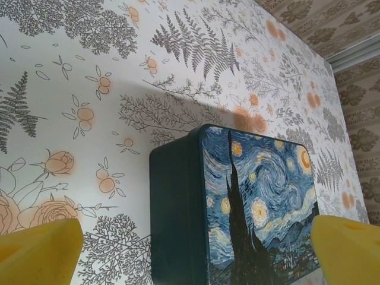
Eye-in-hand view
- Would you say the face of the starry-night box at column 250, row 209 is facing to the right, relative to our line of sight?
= Yes
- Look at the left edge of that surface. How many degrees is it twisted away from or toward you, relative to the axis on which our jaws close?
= 40 degrees toward
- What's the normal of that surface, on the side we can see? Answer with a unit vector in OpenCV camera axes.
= x=0.62, y=-0.23, z=-0.75
